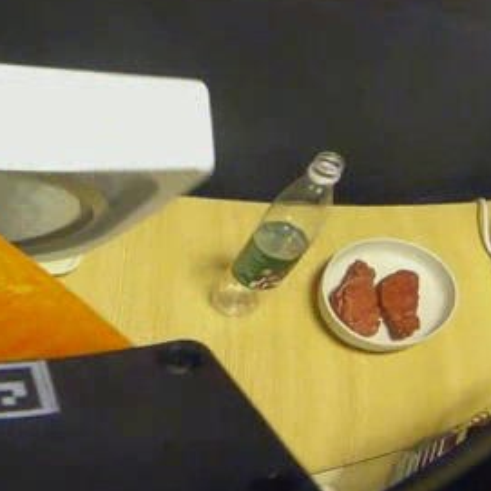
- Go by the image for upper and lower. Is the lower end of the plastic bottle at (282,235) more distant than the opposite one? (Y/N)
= Y
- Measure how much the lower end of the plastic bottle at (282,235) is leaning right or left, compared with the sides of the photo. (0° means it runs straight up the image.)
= Left by 36 degrees.
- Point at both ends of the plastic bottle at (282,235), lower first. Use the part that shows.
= (220,312) and (336,154)
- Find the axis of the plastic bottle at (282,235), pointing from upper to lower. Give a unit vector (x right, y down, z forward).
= (-0.41, 0.68, 0.60)
